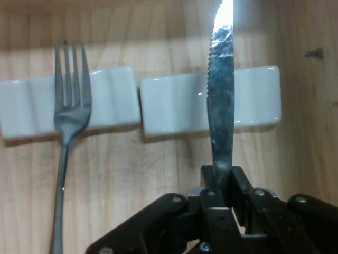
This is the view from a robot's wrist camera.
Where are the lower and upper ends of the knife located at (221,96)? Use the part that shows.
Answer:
(221,186) and (222,0)
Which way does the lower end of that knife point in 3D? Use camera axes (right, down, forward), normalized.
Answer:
(-0.01, 1.00, -0.04)
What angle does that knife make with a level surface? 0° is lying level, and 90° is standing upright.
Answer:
5 degrees
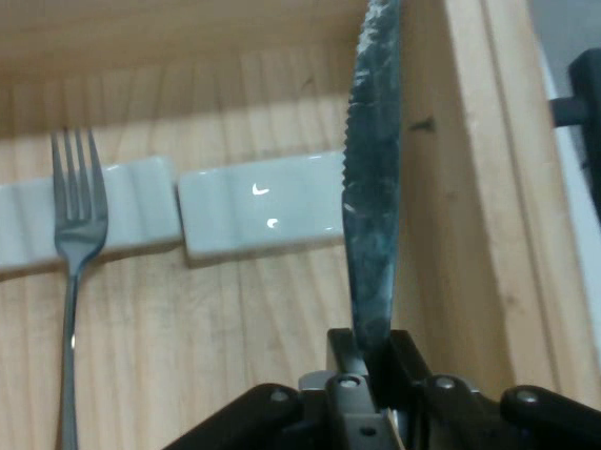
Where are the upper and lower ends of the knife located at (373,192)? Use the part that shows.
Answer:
(378,0) and (369,373)
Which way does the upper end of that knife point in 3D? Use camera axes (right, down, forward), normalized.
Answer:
(0.01, -1.00, -0.05)
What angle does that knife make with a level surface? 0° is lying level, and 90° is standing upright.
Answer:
13 degrees
